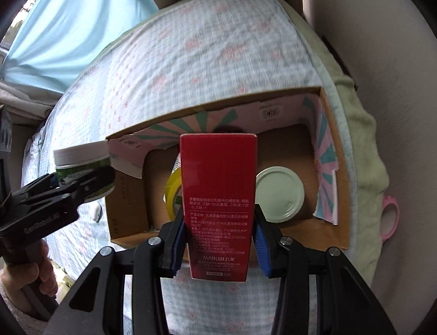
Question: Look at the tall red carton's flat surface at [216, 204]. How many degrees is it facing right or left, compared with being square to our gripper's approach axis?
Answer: Left by 6 deg

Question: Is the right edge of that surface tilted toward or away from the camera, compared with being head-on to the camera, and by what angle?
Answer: Toward the camera by 6 deg

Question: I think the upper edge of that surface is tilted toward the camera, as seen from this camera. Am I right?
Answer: Yes

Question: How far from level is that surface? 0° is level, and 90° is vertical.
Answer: 20 deg

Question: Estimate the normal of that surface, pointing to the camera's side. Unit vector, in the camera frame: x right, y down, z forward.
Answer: x=-0.09, y=0.16, z=-0.98

